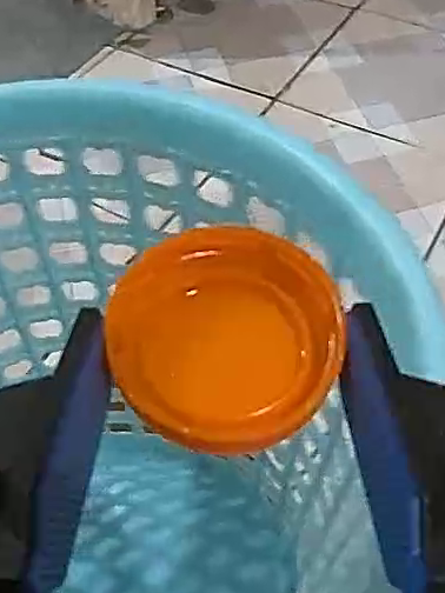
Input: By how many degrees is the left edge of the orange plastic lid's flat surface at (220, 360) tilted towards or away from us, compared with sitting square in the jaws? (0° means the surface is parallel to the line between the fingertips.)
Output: 5 degrees away.
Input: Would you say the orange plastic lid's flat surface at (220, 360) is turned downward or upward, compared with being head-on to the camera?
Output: Up.
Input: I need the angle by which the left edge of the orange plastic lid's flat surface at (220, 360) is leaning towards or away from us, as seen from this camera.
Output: 6 degrees away.
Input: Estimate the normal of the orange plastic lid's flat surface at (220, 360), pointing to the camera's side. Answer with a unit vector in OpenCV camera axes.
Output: x=-0.09, y=-0.56, z=-0.82
